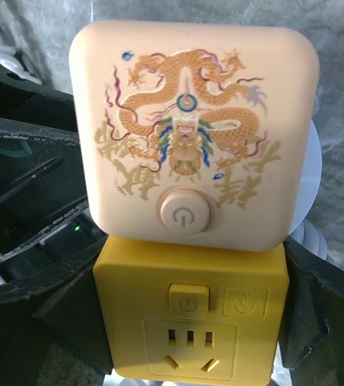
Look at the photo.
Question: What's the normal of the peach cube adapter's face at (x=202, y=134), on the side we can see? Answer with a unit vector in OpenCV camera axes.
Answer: [-0.20, 0.43, -0.88]

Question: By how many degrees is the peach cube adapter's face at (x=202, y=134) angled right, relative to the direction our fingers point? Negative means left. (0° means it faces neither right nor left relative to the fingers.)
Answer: -5

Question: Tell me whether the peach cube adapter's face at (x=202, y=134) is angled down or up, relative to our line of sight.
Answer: Down

